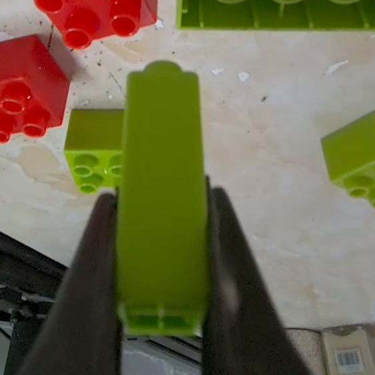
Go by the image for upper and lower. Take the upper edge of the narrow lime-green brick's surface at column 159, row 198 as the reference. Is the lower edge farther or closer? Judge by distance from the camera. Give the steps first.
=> Normal (right, down, forward): [0.10, -0.35, -0.93]
Result: Closer
